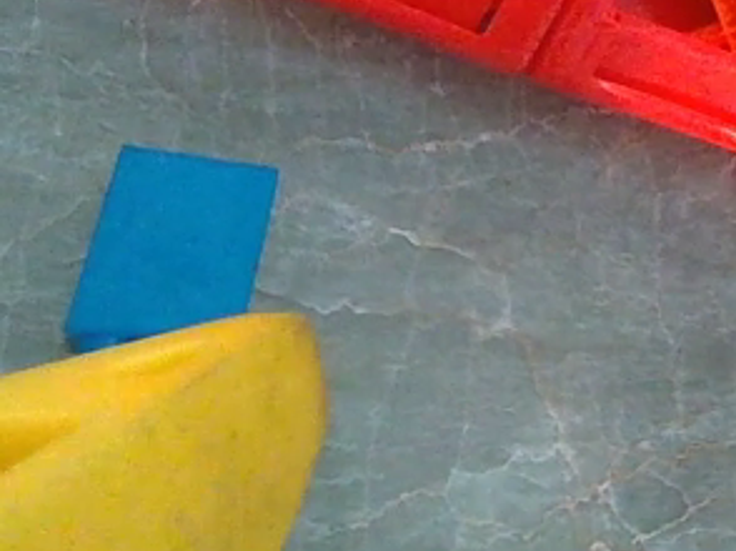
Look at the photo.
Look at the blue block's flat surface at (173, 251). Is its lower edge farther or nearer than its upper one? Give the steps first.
Normal (right, down, forward): x=0.19, y=-0.12, z=-0.97
Result: nearer
